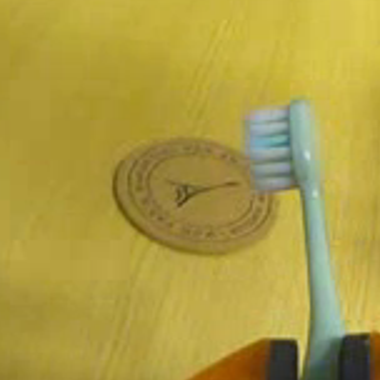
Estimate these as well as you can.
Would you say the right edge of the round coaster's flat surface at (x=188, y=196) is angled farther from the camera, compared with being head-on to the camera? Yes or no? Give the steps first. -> Normal (right, down, forward): [0.17, -0.64, -0.74]
Result: yes
